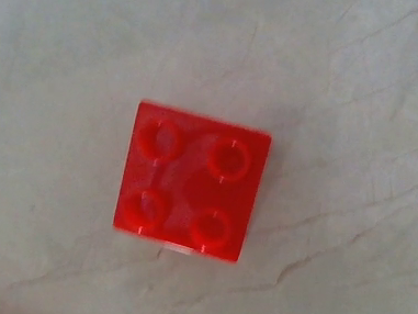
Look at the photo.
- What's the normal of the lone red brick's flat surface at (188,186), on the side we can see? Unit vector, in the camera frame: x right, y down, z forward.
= [-0.12, 0.02, -0.99]
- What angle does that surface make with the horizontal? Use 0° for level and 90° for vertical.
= 2 deg
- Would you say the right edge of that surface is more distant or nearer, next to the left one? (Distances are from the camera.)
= Nearer
